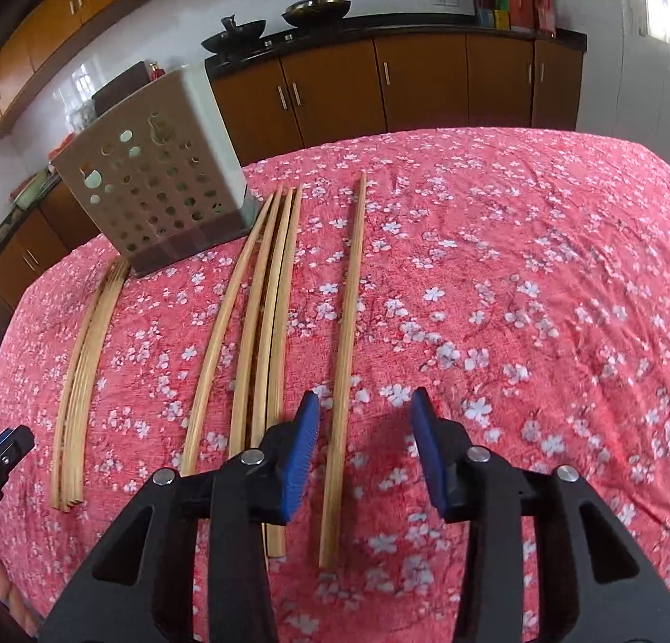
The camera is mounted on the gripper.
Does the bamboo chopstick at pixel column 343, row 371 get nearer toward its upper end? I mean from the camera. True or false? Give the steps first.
Ends: upper column 365, row 171; lower column 327, row 569
Axis, lower to upper (right, down, forward): (0.11, -0.82, 0.56)
Result: false

